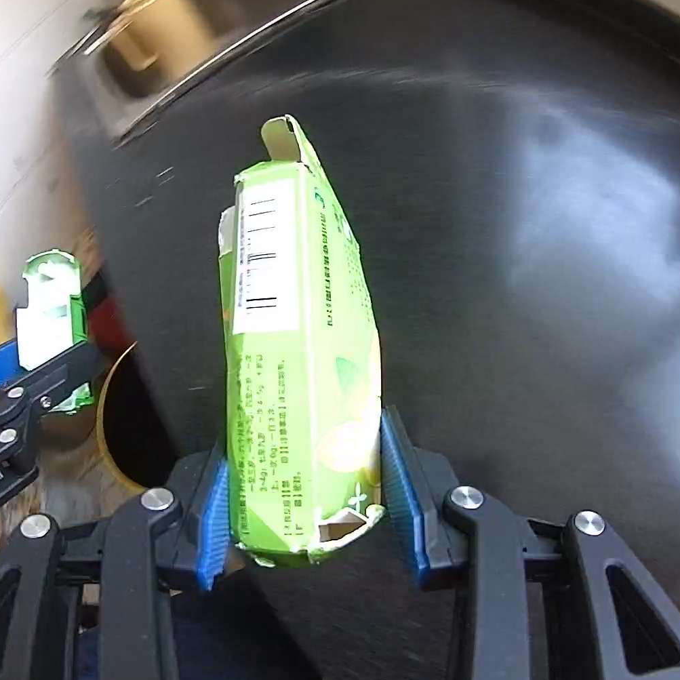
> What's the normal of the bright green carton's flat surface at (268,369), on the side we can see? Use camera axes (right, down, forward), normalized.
x=-0.19, y=-0.30, z=-0.93
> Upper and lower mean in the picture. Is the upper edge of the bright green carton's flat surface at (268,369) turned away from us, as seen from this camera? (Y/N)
Y
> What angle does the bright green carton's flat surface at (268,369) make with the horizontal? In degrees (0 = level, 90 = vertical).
5°.
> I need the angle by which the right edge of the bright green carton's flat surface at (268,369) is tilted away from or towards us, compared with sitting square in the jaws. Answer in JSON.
{"direction": "towards", "degrees": 15}
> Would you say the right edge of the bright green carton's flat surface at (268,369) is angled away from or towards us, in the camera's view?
Towards.
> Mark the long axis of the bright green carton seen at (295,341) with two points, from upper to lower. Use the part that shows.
(284,115) and (311,565)
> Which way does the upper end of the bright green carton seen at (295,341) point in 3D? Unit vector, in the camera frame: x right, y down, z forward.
x=-0.09, y=-0.95, z=0.31
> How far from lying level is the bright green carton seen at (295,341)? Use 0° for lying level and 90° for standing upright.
3°.
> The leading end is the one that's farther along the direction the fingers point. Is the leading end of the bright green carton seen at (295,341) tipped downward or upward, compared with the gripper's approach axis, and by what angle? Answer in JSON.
{"direction": "up", "degrees": 54}
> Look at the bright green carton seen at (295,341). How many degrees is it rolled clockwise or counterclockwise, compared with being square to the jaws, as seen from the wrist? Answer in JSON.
{"direction": "CCW", "degrees": 5}
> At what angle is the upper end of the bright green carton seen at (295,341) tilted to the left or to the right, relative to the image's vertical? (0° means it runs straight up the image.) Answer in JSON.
{"direction": "left", "degrees": 3}
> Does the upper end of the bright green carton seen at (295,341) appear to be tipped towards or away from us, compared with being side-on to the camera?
Away.
